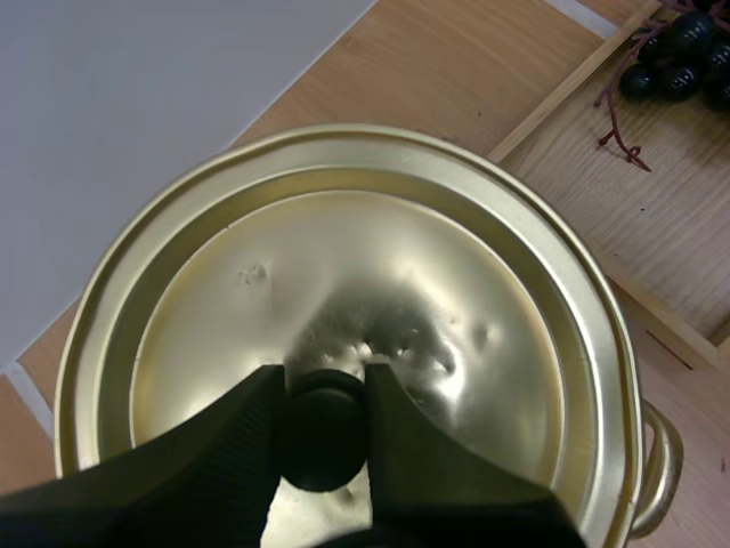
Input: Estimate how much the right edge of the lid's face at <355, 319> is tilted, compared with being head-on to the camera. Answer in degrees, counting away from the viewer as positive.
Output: -7
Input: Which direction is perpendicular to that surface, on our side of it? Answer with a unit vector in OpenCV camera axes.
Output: (-0.10, -0.05, -0.99)
